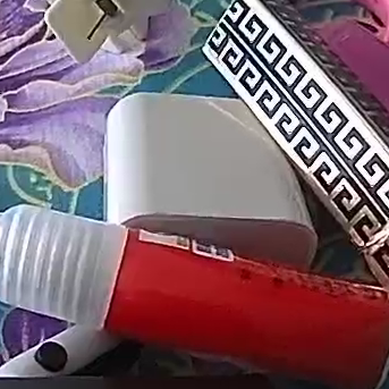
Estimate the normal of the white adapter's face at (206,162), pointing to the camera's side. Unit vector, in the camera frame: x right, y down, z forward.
x=0.08, y=-0.71, z=-0.70
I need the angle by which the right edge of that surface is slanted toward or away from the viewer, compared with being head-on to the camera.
away by 8°
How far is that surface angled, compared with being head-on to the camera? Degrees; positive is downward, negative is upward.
-48
